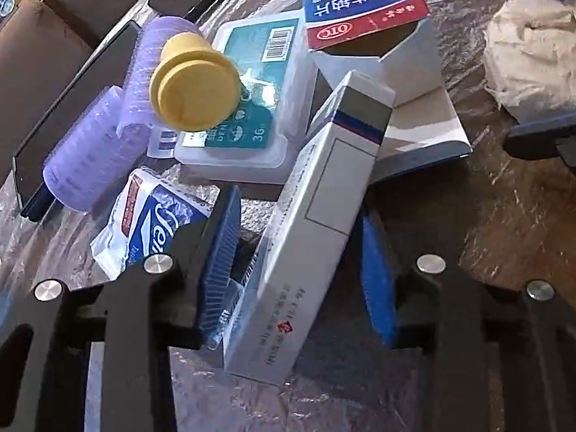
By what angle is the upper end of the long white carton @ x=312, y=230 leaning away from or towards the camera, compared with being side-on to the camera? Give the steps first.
Ends: upper x=368, y=76; lower x=248, y=379
Axis, lower to upper (right, down, forward): [0.36, -0.93, -0.06]
Result: 5° towards the camera
